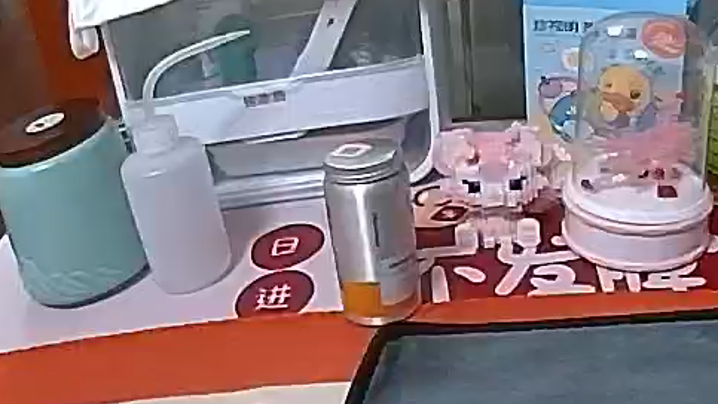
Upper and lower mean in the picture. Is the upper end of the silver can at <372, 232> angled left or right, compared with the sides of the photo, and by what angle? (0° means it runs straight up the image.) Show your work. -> Ends: upper <359, 142>; lower <386, 323>
Result: 8 degrees left
